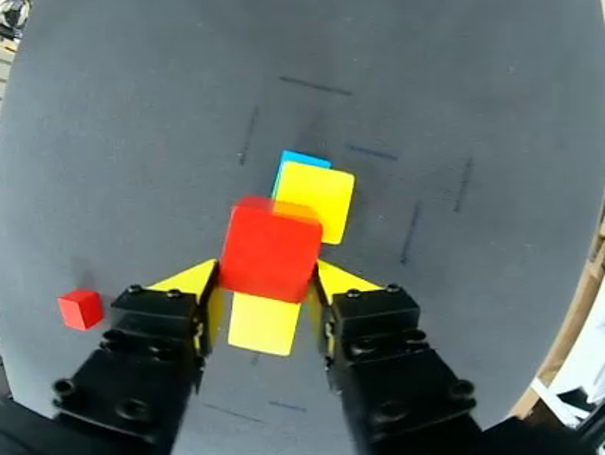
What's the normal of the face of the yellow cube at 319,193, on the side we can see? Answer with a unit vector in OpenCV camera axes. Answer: x=-0.06, y=0.23, z=-0.97
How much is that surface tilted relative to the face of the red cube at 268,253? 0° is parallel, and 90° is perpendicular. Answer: 8°
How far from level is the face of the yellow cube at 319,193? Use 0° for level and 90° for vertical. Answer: 2°
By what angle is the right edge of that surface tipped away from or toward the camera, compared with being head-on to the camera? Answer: Toward the camera by 1°
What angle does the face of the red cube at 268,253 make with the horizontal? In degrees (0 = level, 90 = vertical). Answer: 9°
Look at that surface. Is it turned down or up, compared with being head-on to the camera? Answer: Down
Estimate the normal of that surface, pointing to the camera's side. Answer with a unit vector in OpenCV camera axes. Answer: x=0.07, y=0.21, z=-0.97
